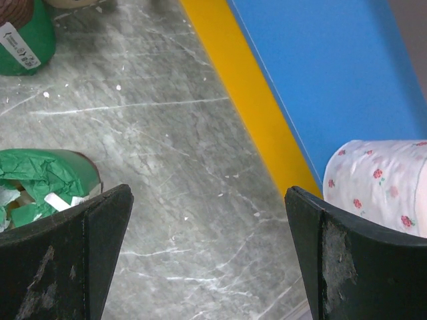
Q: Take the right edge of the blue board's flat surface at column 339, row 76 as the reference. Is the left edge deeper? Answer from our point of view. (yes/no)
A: No
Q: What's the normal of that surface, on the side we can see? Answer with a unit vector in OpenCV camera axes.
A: (0.25, 0.05, -0.97)
